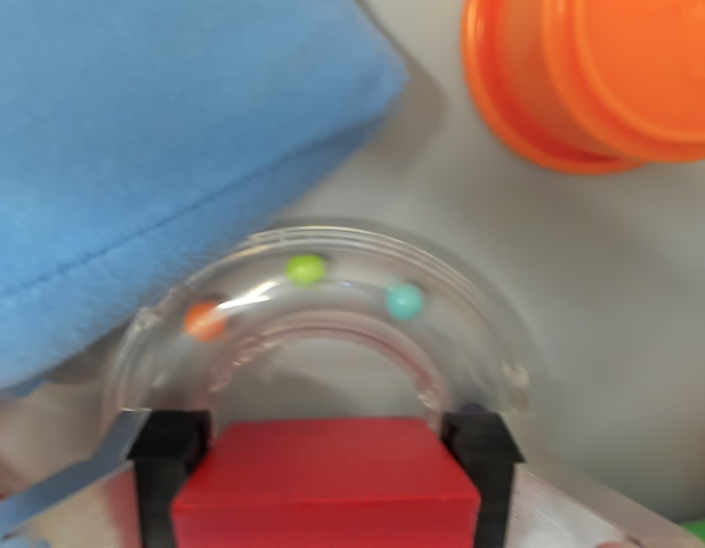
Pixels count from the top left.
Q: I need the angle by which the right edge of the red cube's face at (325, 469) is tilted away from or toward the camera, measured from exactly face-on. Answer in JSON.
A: {"direction": "toward", "degrees": 2}
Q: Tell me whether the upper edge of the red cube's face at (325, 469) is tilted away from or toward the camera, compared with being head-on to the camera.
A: away
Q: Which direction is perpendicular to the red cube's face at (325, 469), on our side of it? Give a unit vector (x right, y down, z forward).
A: x=0.00, y=-0.99, z=-0.11
